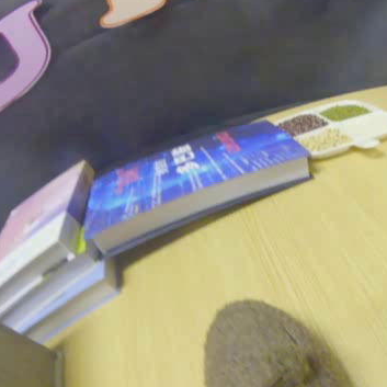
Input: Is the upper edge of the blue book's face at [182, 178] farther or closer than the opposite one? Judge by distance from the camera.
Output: farther
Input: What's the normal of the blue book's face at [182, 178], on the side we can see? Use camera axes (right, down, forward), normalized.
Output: [-0.30, -0.82, -0.49]
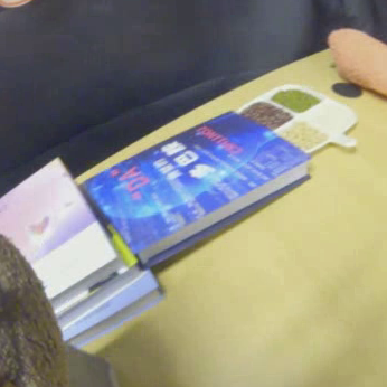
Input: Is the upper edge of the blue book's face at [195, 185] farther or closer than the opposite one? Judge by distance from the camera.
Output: farther
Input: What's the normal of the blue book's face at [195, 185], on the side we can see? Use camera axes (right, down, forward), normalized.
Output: [-0.16, -0.73, -0.66]
